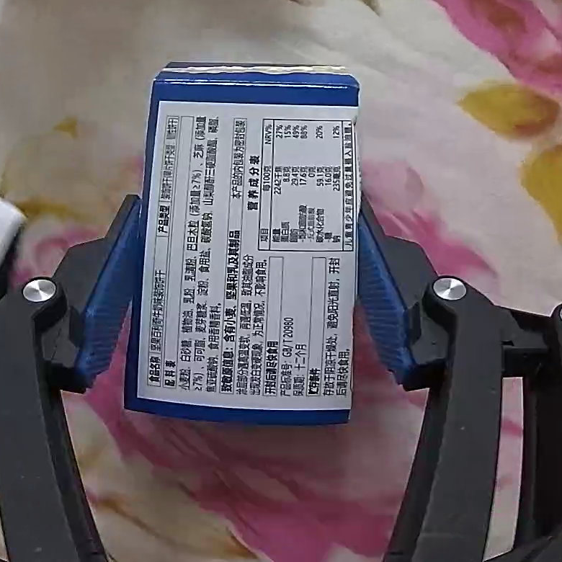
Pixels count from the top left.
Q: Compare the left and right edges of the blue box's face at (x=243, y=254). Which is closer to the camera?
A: The right edge
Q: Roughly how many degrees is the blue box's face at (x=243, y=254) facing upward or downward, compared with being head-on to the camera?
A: 5° upward
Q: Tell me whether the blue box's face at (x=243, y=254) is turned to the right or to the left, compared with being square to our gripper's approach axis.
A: To the left
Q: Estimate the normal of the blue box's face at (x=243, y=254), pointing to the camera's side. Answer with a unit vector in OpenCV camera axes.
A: [-0.07, -0.03, -1.00]
